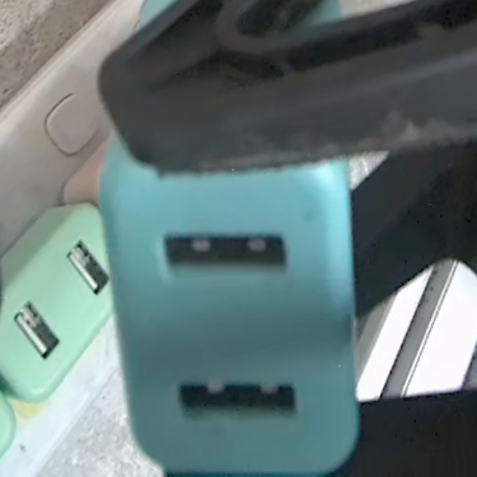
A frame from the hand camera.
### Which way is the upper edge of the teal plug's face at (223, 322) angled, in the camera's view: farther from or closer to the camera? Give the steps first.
Normal (right, down, forward): (-0.02, 0.66, -0.75)
Result: closer

